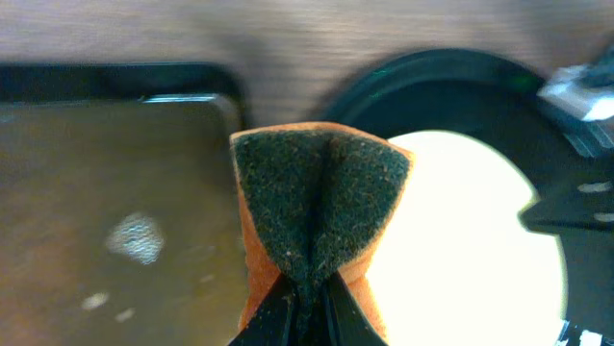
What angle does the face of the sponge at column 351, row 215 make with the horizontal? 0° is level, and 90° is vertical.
18 degrees.
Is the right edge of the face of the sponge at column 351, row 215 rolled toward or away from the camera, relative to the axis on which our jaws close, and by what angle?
4 degrees toward the camera.
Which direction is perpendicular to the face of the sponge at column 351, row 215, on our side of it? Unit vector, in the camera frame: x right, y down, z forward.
x=-0.07, y=-0.15, z=-0.99
